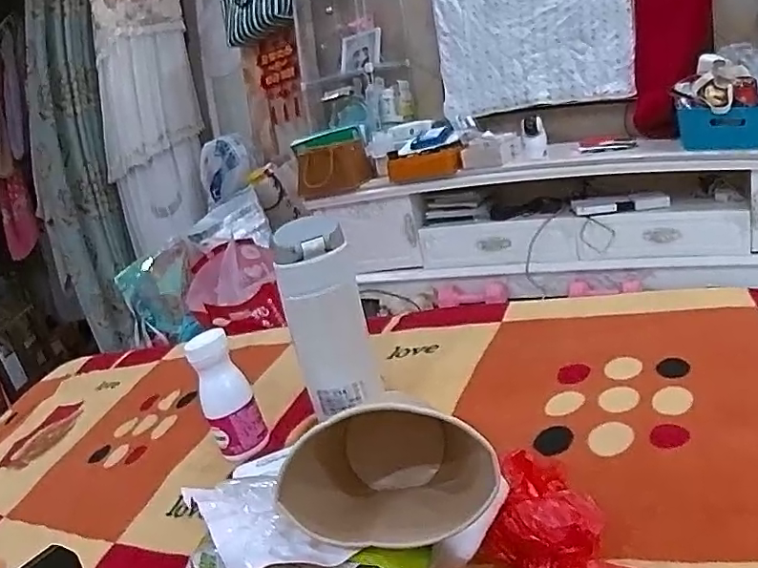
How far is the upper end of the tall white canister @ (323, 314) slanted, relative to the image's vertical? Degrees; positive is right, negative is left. -15
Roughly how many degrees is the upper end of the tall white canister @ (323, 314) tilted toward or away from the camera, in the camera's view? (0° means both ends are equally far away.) 20° toward the camera
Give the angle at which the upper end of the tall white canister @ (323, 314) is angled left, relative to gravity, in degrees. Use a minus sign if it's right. -1
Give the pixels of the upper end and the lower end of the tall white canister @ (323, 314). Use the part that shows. (300, 218) and (351, 409)
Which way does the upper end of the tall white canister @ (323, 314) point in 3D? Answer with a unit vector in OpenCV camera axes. x=-0.22, y=-0.93, z=-0.31
